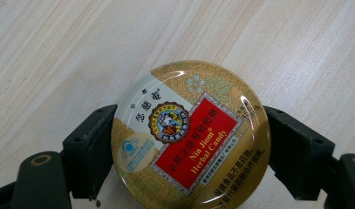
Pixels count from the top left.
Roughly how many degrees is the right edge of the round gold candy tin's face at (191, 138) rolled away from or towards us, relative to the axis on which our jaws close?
towards by 1 degree
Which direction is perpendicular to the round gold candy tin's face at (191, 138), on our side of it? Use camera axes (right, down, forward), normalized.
(0.02, -0.09, -1.00)
